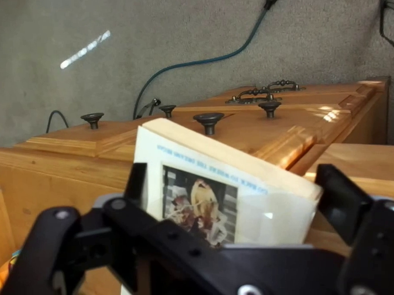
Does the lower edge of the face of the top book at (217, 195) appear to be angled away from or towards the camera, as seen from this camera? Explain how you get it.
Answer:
Normal (right, down, forward): (-0.49, 0.23, -0.84)
Result: Away.
